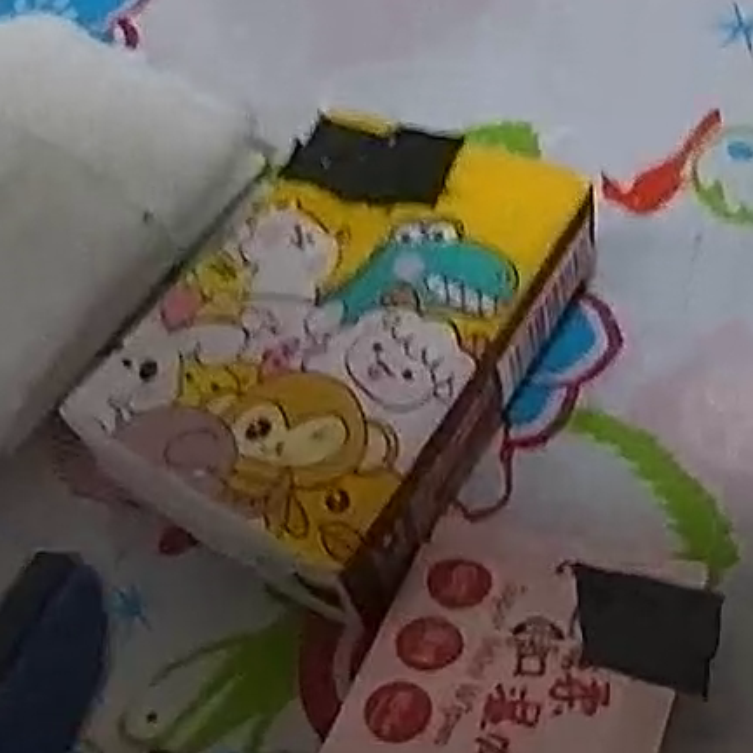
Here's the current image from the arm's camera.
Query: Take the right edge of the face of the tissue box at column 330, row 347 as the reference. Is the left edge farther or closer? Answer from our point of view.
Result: Farther.
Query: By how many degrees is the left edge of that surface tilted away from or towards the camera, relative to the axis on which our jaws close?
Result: 8 degrees away.
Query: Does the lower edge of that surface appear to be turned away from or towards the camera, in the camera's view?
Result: Towards.
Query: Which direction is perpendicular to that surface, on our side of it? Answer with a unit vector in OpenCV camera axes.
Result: (-0.19, -0.58, -0.79)
